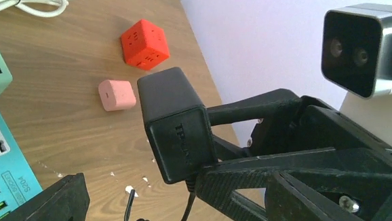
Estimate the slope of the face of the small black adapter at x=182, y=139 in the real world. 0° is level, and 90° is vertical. 65 degrees
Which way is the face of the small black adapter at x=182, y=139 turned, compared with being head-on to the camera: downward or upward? Down
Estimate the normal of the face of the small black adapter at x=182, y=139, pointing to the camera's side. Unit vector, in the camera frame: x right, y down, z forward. [0.24, 0.44, -0.87]
